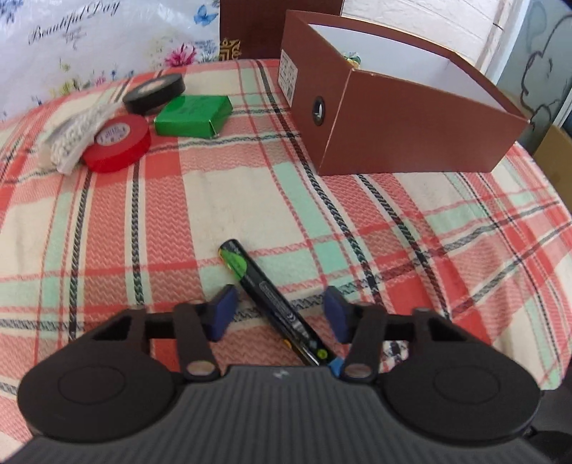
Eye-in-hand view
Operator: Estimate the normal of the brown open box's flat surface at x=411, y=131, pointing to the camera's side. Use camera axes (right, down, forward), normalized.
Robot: (0.21, 0.87, -0.44)
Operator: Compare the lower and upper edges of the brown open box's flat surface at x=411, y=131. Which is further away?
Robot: the lower edge
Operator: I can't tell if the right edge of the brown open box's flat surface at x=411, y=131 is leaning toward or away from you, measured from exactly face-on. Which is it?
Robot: away from me
